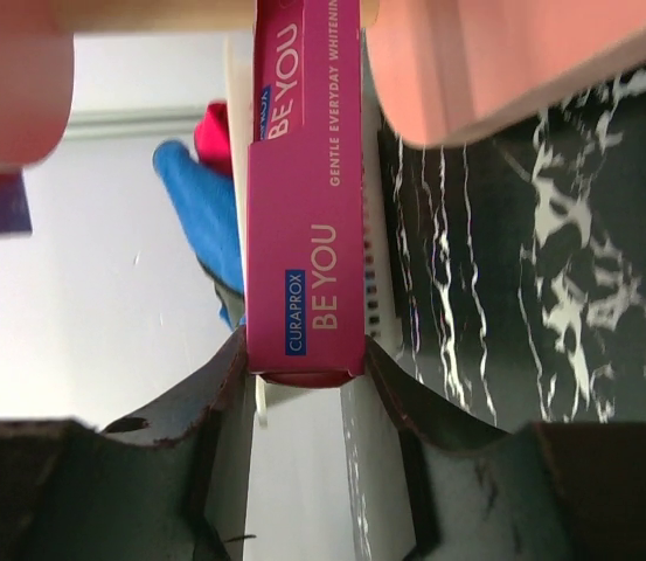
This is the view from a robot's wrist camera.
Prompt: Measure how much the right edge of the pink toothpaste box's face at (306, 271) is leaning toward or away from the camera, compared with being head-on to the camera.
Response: away by 4 deg

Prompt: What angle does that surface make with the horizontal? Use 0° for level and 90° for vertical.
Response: 89 deg

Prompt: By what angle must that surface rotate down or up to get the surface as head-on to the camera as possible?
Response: turn it down by 7 deg

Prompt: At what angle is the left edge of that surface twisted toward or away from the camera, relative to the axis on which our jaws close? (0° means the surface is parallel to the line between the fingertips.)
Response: toward by 5 deg

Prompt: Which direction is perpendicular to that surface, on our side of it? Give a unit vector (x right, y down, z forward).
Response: (0.11, -0.10, -0.99)

